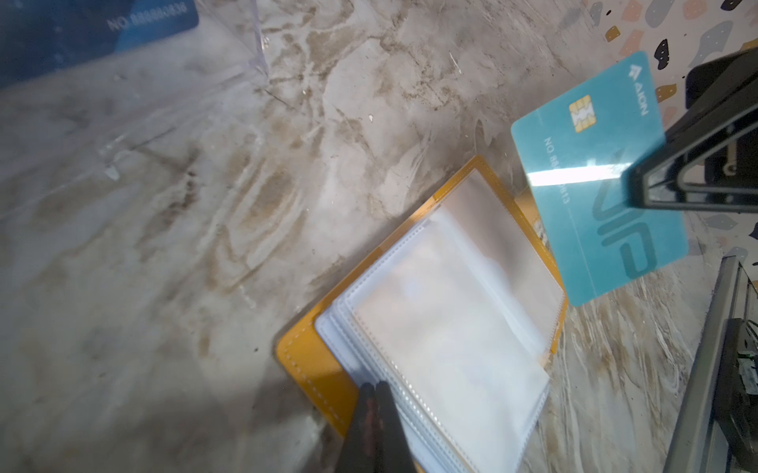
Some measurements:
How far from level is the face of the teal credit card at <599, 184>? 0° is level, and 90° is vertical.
44 degrees
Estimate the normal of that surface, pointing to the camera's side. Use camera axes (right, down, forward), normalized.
x=-0.02, y=0.20, z=-0.98
